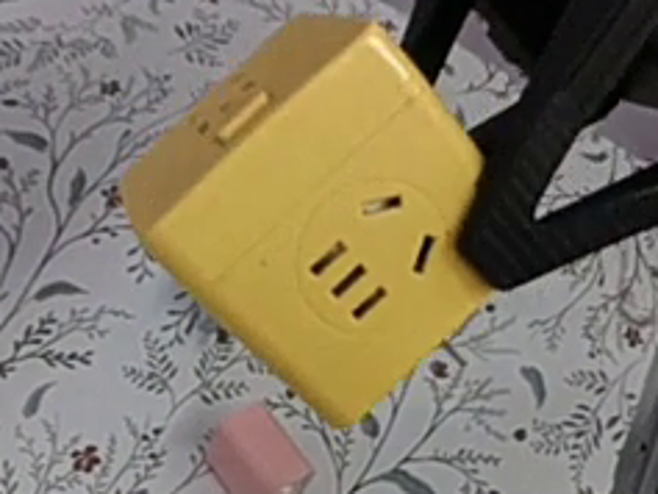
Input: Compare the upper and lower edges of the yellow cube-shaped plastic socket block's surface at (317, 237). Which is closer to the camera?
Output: The upper edge
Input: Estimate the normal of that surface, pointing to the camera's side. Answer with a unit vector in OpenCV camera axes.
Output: [0.26, 0.26, -0.93]
